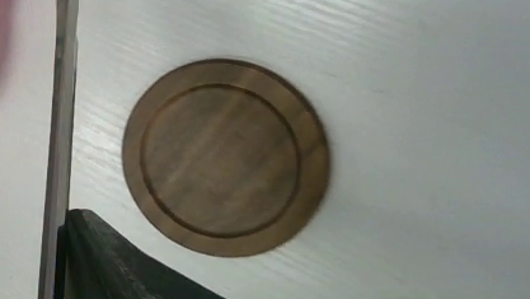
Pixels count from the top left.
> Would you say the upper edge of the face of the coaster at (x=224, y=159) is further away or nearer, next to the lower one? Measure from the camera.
nearer
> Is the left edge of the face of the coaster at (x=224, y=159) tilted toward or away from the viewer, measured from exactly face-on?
away from the viewer
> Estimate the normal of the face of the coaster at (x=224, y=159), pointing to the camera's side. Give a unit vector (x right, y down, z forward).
x=-0.20, y=0.18, z=-0.96
